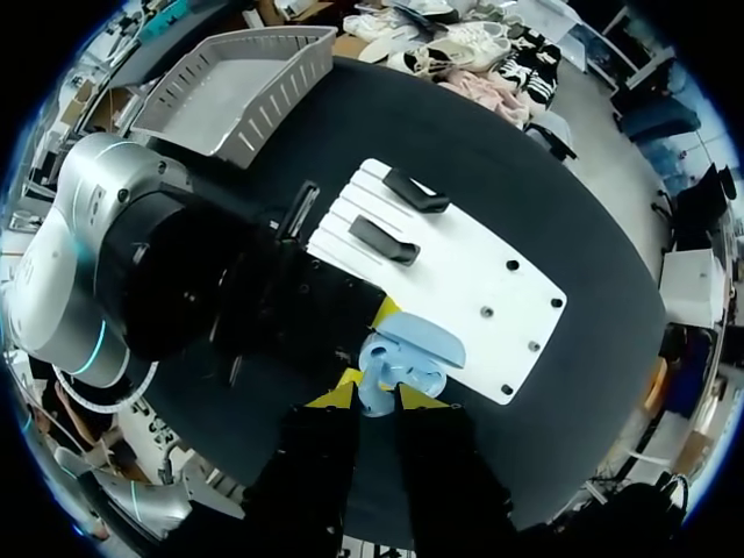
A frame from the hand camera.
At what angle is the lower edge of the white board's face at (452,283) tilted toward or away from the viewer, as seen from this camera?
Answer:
Toward by 1°.
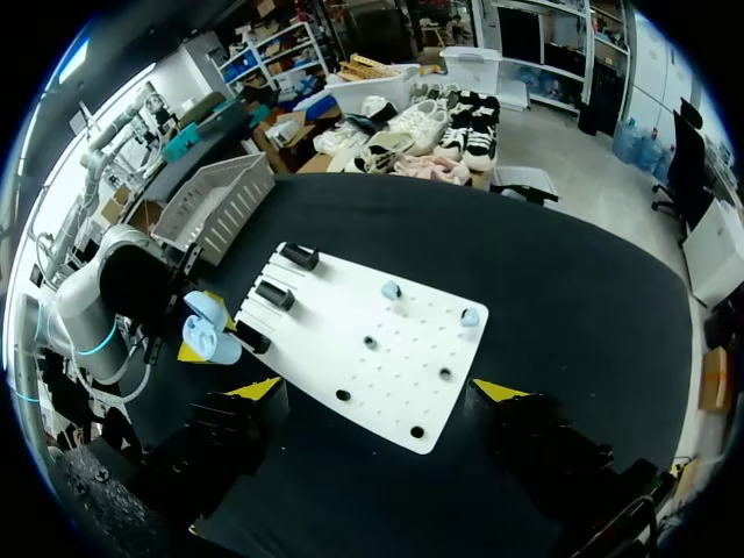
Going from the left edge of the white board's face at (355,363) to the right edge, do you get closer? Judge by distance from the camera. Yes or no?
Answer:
Yes.
